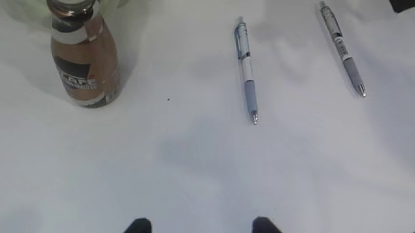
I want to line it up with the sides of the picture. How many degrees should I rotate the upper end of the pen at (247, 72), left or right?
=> turn it 9° right
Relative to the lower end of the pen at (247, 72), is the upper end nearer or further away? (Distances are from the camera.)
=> further away
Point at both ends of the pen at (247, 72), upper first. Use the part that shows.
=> (238, 17) and (255, 124)
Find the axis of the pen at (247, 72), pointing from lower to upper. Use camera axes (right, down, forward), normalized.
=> (-0.11, -0.91, 0.40)
